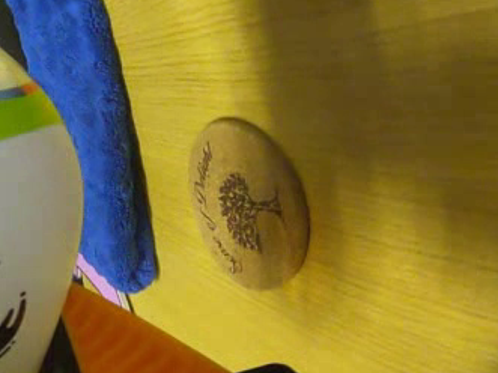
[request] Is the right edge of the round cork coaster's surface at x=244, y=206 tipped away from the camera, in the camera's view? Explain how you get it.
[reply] Normal (right, down, forward): (-0.76, 0.34, -0.55)
Result: no
